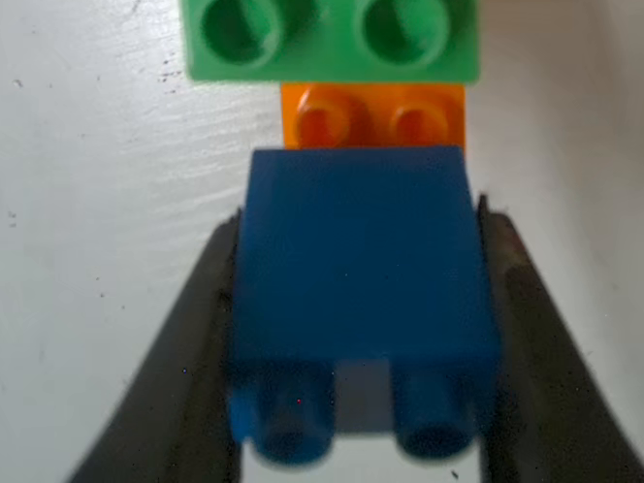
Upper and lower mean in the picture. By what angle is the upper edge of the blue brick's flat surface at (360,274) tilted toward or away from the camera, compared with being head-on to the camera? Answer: Away from the camera by 33 degrees.
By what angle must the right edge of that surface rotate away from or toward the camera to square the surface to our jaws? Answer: Turn it away from the camera by 2 degrees.
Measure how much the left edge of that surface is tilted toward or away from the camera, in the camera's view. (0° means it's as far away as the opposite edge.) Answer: Away from the camera by 1 degree.
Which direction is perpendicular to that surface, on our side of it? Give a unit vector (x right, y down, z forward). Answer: [-0.05, -0.57, -0.82]
